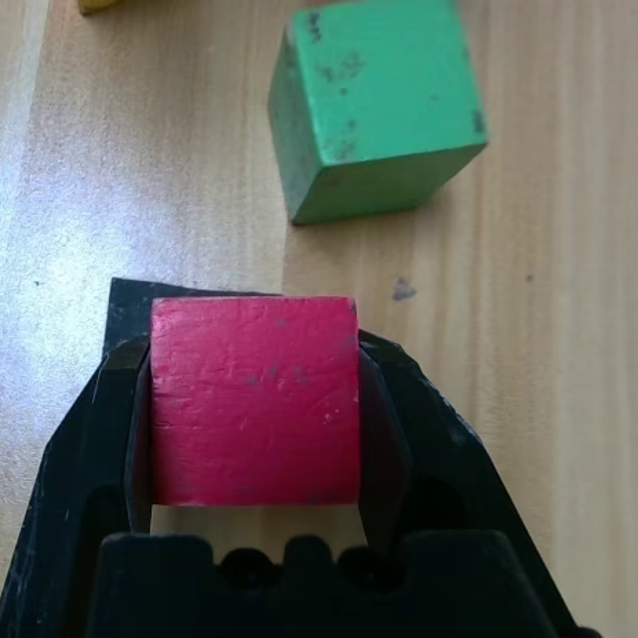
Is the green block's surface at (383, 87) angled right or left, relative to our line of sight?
right
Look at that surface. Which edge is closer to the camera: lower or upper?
lower
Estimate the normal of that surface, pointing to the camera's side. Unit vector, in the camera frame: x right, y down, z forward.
x=0.24, y=-0.20, z=-0.95
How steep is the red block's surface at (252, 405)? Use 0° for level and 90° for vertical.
4°
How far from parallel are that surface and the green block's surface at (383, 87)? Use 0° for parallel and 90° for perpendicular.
4°
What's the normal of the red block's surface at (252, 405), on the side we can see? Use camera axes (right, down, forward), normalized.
x=0.18, y=-0.17, z=-0.97
